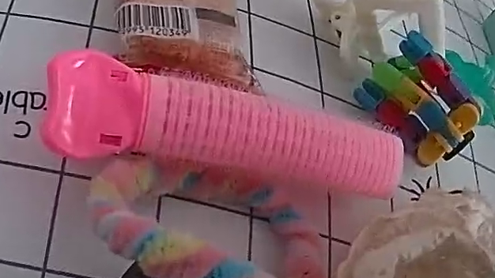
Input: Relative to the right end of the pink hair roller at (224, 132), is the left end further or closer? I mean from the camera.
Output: closer
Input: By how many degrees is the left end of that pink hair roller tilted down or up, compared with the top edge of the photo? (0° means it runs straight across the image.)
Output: up by 11 degrees
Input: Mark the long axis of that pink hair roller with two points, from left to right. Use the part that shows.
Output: (42, 104) and (401, 177)
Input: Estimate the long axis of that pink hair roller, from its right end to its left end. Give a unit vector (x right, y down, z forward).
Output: [-0.89, -0.17, -0.42]
